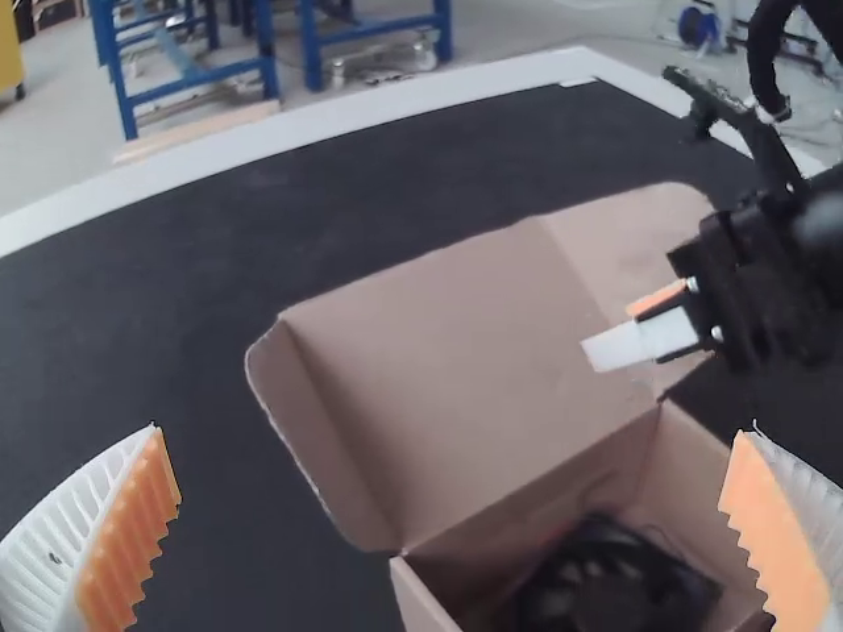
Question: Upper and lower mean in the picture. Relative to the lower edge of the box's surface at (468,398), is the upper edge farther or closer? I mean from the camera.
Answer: farther

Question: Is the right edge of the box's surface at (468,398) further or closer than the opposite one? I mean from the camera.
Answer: further

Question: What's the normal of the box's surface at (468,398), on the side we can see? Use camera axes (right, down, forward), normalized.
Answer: [0.23, -0.37, -0.90]

